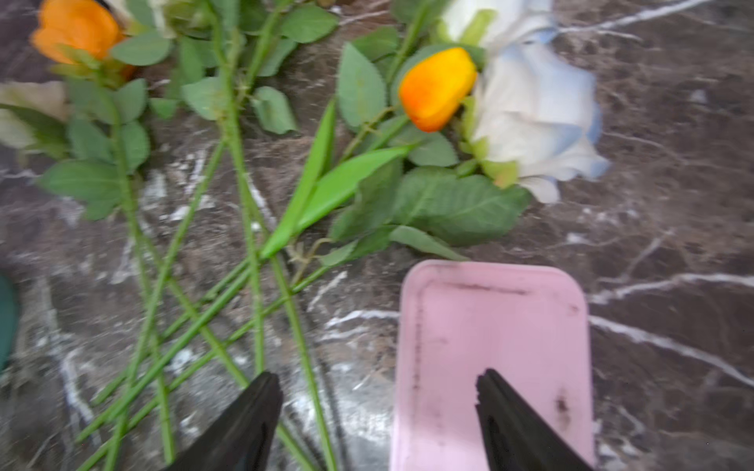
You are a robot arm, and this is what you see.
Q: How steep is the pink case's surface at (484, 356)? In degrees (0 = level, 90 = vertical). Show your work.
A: Normal (right, down, forward): [-0.22, -0.20, -0.95]
Up: [-0.22, -0.20, -0.95]
Result: 0°
